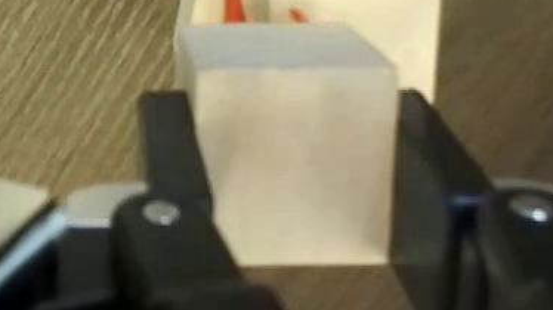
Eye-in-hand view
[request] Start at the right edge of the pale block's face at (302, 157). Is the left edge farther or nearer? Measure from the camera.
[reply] Nearer.
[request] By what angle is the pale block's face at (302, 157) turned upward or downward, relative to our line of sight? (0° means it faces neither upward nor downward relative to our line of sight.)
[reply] 21 degrees downward.
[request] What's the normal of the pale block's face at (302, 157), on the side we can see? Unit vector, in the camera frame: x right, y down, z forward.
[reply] [0.17, 0.34, -0.92]
